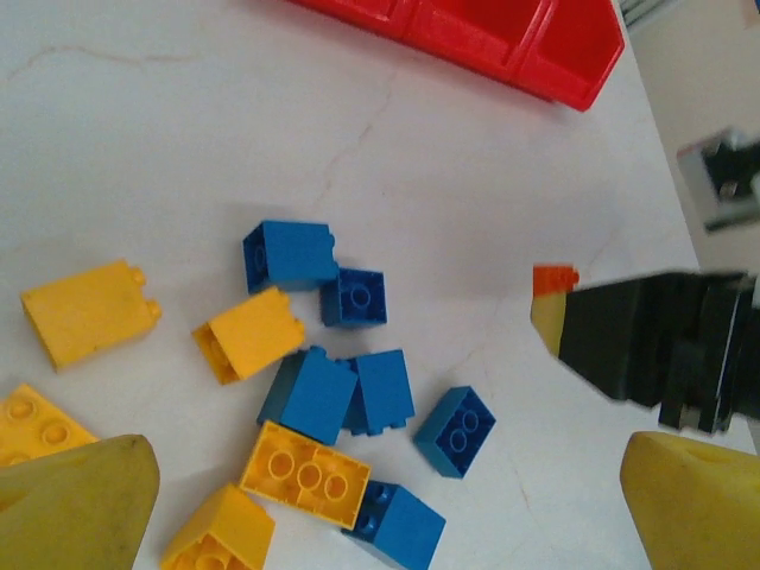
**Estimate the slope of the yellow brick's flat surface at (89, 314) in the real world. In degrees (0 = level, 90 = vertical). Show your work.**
Normal (right, down, forward): [0.56, -0.25, -0.79]
Up: [0.56, -0.24, -0.79]
Result: 0°

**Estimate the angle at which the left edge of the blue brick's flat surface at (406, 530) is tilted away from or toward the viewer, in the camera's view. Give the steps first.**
Normal (right, down, forward): [0.54, -0.21, -0.81]
Result: Toward the viewer by 37°

